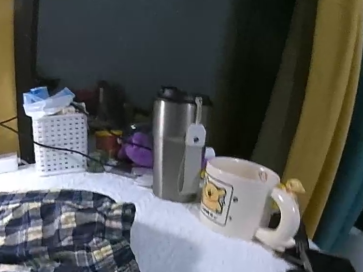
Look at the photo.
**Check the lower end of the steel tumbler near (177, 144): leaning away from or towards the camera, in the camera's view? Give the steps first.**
Ends: lower (174, 202); upper (179, 86)
Axis, upper to lower (right, down, forward): (-0.06, 0.98, 0.16)
Result: away from the camera

